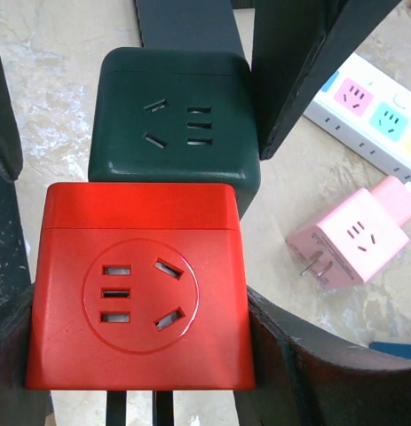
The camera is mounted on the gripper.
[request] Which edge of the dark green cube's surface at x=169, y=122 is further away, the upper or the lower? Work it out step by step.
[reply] Normal (right, down, forward): x=0.17, y=-0.36, z=-0.92
Result: The upper edge
